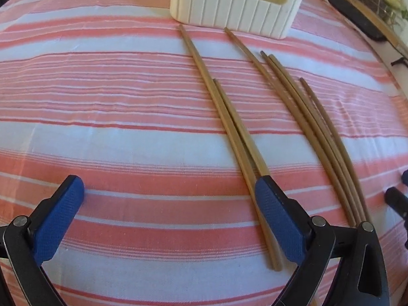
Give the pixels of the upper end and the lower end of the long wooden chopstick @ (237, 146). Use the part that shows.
(180, 25) and (277, 271)
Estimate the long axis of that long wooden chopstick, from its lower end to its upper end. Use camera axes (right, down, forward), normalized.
[-0.30, -0.89, 0.34]
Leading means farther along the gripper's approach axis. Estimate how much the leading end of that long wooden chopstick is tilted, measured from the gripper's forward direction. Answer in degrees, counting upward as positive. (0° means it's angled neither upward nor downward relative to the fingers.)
42
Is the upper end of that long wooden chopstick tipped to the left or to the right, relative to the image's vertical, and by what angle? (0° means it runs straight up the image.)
left by 22 deg
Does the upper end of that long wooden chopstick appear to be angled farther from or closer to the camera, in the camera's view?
farther
